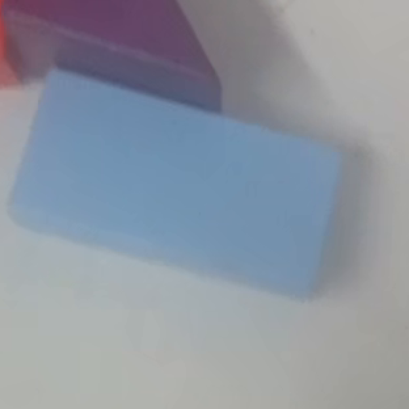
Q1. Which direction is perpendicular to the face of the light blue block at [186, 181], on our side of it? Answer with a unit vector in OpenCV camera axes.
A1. [0.18, -0.33, -0.93]

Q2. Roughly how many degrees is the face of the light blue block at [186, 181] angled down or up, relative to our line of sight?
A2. 21 degrees up

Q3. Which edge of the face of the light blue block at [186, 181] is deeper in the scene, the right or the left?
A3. The right edge

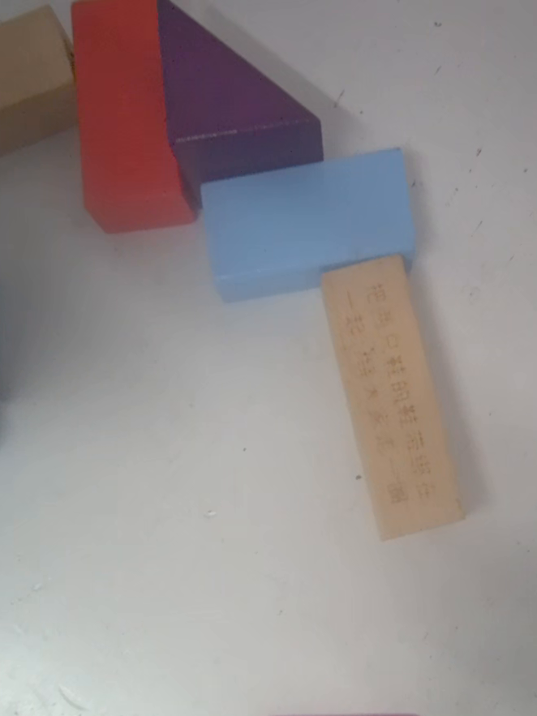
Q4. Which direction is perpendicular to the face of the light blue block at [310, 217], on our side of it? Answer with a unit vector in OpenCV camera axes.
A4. [0.00, -0.28, -0.96]

